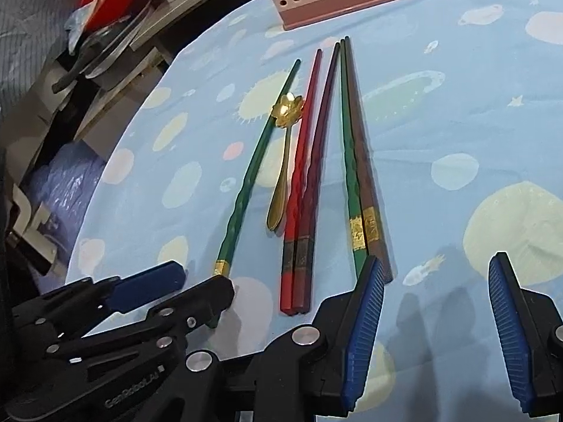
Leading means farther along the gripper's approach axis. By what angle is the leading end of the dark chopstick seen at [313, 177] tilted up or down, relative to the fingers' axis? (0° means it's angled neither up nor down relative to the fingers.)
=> 35 deg up
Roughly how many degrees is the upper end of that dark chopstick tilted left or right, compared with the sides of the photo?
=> 8 deg right
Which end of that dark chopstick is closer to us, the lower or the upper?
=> The lower end
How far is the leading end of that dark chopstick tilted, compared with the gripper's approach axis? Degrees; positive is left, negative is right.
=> 8
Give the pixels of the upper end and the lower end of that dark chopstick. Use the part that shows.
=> [338, 42] and [300, 314]
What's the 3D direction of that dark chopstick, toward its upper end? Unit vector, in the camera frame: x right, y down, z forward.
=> x=0.15, y=-0.81, z=0.56
